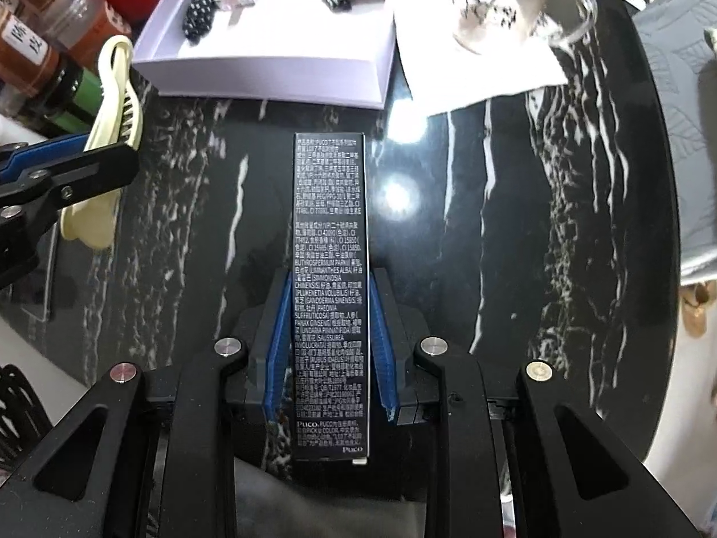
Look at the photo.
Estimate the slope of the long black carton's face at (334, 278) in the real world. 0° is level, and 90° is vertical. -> 12°
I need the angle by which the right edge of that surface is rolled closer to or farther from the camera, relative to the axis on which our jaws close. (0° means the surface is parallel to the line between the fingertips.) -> 0°
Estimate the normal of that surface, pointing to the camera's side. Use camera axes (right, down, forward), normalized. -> [0.08, -0.07, -0.99]
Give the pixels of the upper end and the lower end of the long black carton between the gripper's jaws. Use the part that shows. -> (330, 132) and (332, 461)
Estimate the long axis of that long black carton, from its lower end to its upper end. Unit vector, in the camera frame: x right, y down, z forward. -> [-0.02, -1.00, 0.07]
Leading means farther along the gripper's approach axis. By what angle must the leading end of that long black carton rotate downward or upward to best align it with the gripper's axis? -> turn it 57° down
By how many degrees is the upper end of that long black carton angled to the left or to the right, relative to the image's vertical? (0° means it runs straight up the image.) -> 0°
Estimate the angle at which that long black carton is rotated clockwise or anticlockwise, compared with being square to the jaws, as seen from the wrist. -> 1° anticlockwise
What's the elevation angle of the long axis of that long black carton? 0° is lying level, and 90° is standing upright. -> 1°
